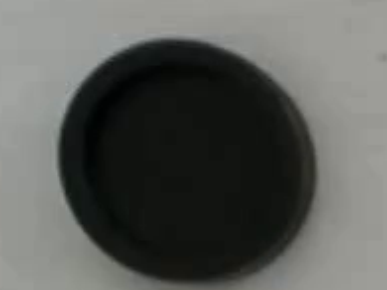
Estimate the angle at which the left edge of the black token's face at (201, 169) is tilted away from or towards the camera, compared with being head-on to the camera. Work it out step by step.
Normal (right, down, forward): x=-0.32, y=-0.14, z=-0.94
Result: away by 18°
